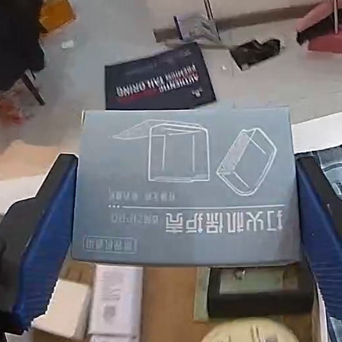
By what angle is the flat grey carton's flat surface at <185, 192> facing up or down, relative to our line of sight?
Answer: 11 degrees up
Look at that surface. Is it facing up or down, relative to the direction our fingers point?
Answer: Up
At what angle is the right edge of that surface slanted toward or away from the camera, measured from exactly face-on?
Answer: 2 degrees toward
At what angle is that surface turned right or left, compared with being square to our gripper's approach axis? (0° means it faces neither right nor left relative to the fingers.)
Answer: 4 degrees left
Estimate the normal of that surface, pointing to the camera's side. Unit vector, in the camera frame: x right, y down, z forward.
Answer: [-0.07, -0.24, -0.97]
